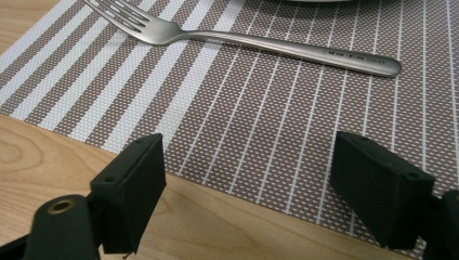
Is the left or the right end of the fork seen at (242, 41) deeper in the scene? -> the left end
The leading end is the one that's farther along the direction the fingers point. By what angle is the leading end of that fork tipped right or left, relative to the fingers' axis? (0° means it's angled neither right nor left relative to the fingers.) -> 72° left
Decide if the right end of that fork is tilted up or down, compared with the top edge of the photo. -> down
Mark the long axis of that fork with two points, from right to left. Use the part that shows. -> (401, 67) and (83, 17)
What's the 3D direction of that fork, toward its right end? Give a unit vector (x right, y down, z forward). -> [0.94, 0.24, -0.23]
